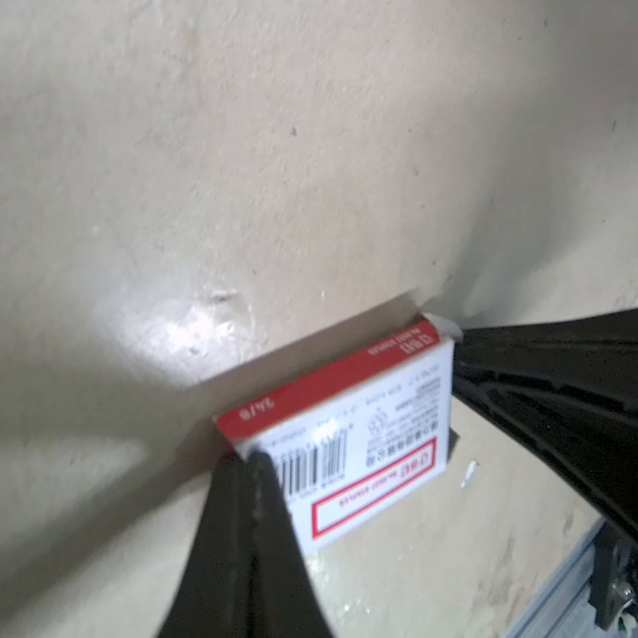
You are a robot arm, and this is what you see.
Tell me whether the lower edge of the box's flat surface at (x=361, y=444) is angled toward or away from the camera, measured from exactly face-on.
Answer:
Away from the camera.
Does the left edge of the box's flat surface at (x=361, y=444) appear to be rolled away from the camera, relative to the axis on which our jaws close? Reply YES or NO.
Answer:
NO
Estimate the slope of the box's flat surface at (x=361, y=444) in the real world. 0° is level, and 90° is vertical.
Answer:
4 degrees.
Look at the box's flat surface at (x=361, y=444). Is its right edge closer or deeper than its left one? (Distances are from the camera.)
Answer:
Deeper.
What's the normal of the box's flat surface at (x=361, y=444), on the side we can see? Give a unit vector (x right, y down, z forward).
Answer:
[0.61, 0.32, -0.72]
